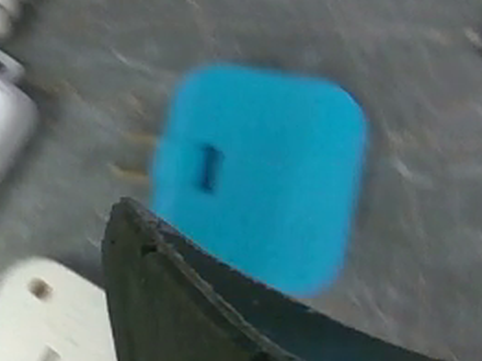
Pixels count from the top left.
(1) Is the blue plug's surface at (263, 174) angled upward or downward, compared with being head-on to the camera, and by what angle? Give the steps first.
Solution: Normal (right, down, forward): [0.02, -0.06, -1.00]
Result: 4 degrees up.
